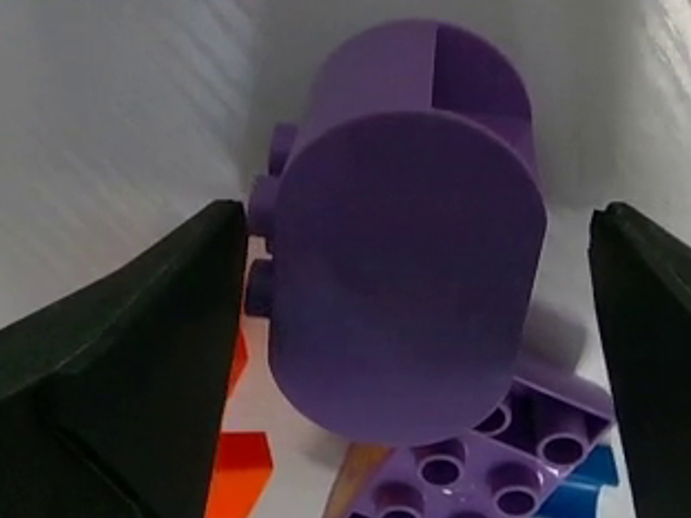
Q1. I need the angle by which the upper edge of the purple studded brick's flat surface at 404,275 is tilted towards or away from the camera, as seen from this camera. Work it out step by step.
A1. Normal (right, down, forward): x=-0.08, y=0.58, z=-0.81
Result: 37 deg towards the camera

